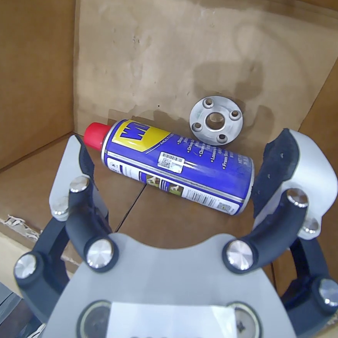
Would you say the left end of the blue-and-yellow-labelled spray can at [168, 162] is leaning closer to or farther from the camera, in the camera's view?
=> Farther from the camera.
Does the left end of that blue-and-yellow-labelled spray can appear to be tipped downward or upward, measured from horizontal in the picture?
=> Upward.
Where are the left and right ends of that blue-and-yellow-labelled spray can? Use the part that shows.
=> [85, 130] and [251, 192]
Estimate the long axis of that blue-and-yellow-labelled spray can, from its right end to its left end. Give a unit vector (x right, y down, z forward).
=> (-0.93, -0.35, 0.13)
